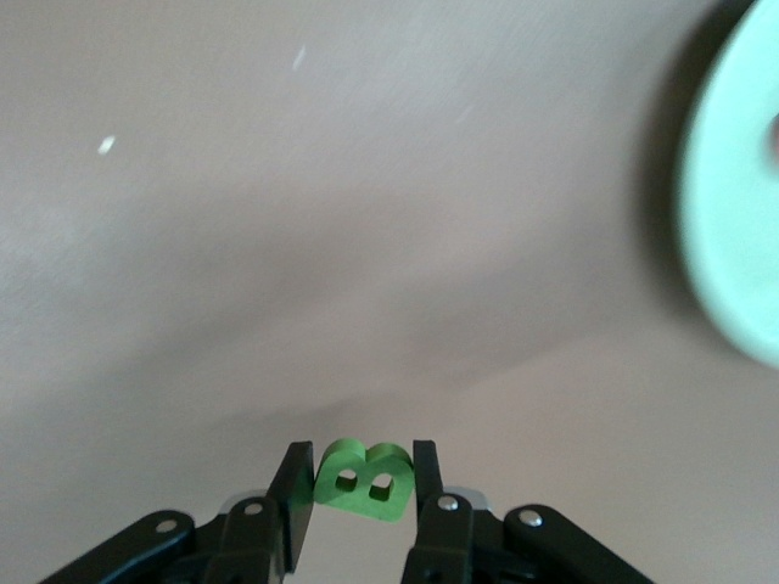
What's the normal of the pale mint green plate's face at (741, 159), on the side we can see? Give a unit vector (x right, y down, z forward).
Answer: [0.15, 0.26, -0.95]
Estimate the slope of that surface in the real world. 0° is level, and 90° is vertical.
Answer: 2 degrees
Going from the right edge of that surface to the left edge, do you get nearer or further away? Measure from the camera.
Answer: nearer
